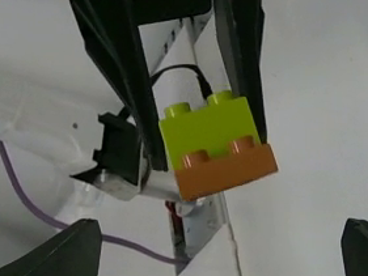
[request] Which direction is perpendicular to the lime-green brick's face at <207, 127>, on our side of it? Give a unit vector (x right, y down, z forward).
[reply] x=-0.06, y=-0.30, z=-0.95
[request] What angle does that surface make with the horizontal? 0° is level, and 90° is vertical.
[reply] 60°
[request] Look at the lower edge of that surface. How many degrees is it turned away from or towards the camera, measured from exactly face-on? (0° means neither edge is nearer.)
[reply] towards by 19°
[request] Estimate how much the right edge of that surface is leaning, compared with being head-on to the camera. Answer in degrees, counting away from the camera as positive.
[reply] -1
